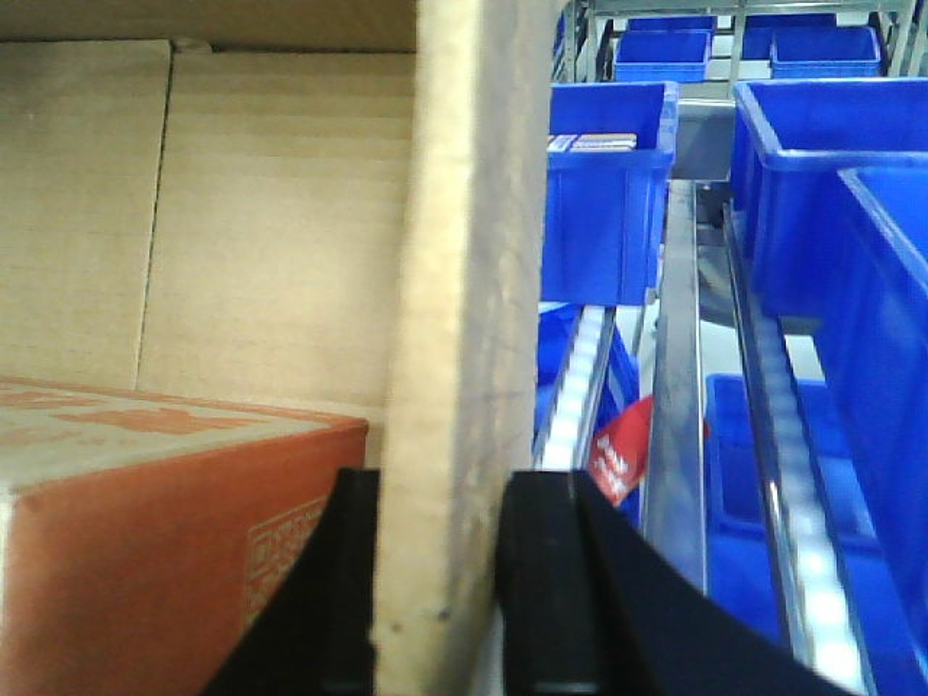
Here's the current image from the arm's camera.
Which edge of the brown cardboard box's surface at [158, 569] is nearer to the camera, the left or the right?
Left.
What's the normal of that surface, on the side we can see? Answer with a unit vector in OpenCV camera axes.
[0.98, 0.06, -0.18]
